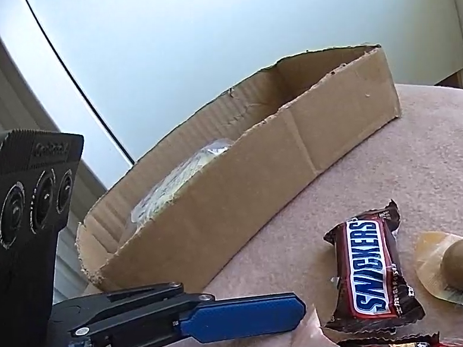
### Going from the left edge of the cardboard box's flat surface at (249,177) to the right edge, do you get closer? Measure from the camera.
Nope.

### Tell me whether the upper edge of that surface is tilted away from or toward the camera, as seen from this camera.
Toward the camera.

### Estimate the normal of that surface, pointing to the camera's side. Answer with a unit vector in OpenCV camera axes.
x=0.47, y=0.18, z=-0.86

